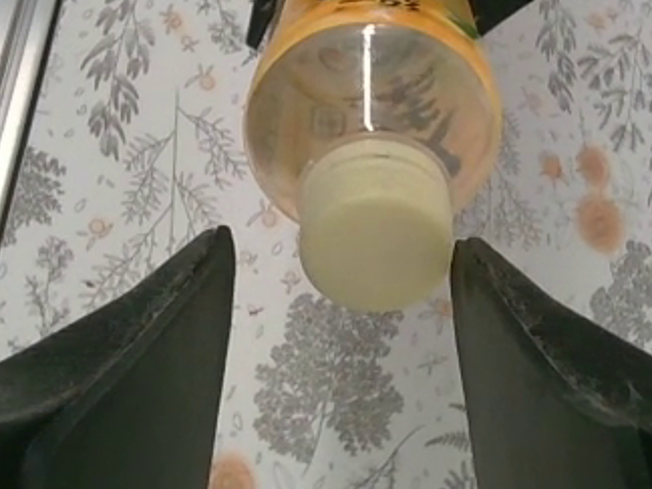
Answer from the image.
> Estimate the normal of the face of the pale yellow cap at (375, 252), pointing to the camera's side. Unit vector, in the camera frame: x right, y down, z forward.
(-0.02, 0.56, -0.83)
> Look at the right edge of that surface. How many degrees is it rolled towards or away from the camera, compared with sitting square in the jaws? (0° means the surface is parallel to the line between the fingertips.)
Away by 1 degree
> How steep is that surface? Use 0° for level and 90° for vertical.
50 degrees
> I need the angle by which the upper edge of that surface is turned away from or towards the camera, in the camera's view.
Towards by 35 degrees
